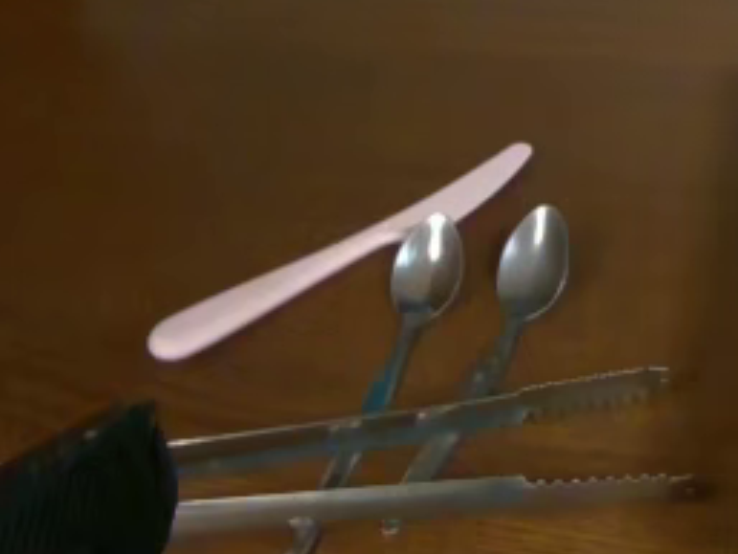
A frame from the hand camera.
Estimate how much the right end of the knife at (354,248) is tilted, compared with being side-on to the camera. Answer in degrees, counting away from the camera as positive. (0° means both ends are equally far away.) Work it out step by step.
Ends: right (535,158); left (150,350)
Axis, left to right (right, down, forward): [0.86, -0.44, 0.25]
Result: 15
